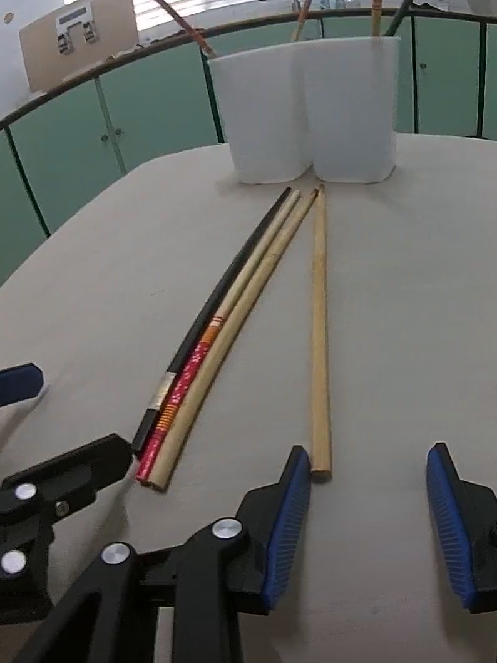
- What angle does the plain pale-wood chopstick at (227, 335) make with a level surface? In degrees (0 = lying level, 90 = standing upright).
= 0 deg.
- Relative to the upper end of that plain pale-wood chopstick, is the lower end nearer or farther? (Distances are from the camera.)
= Nearer.
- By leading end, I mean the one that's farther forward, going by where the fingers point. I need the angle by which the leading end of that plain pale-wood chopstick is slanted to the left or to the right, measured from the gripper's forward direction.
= To the right by 11 deg.
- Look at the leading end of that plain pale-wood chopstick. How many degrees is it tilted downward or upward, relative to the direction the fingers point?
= Upward by 33 deg.
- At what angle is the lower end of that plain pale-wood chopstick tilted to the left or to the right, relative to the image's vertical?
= To the left by 28 deg.
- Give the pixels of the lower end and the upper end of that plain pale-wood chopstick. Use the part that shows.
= (155, 488) and (315, 190)
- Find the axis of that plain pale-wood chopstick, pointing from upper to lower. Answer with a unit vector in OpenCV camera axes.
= x=-0.36, y=0.70, z=-0.62
